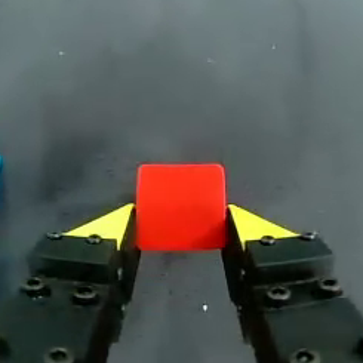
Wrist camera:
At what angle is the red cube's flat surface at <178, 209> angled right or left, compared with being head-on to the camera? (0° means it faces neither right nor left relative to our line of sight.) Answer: left by 2 deg
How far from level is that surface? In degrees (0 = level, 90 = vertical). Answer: 5 deg
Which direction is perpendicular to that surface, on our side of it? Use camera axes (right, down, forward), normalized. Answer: x=-0.03, y=-0.17, z=-0.98
